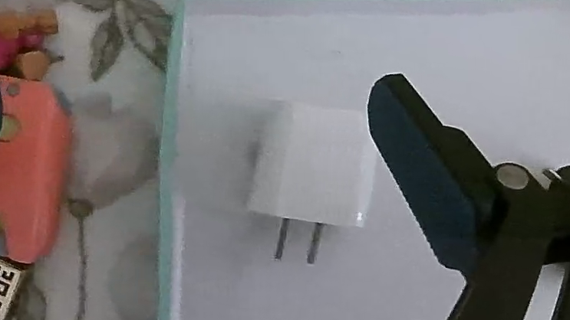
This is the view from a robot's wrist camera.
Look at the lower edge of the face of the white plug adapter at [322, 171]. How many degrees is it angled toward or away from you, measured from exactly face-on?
toward by 2 degrees
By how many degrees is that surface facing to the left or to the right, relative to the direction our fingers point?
right by 1 degree
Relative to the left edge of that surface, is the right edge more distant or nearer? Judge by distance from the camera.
more distant
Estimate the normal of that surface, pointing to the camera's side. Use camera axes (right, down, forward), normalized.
x=0.23, y=-0.05, z=-0.97
